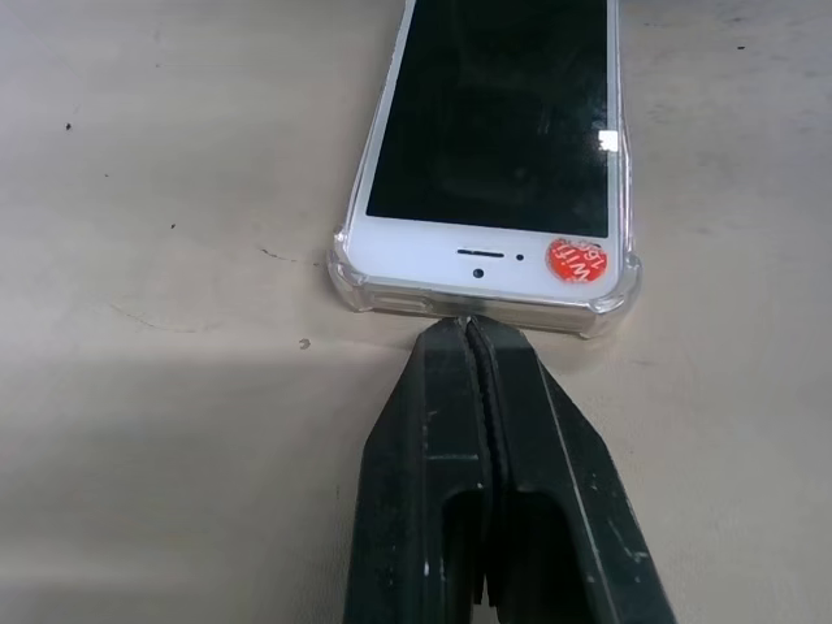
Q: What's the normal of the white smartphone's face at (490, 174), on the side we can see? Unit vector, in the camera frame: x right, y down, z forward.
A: x=-0.07, y=-0.44, z=-0.89
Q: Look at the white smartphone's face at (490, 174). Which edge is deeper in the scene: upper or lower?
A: Upper.
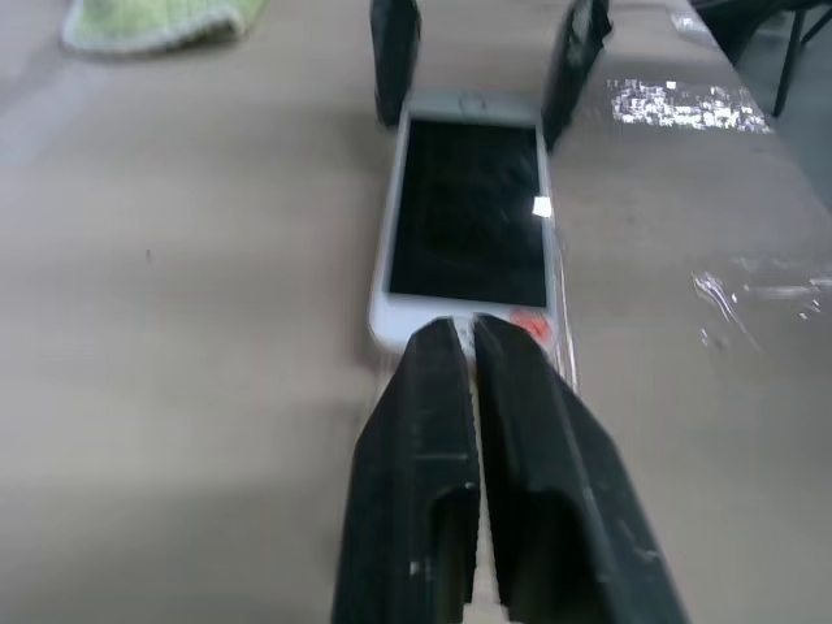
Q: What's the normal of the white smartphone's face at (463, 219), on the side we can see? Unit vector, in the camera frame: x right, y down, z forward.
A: x=0.05, y=-0.54, z=-0.84
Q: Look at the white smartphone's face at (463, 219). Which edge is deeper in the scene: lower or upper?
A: Upper.
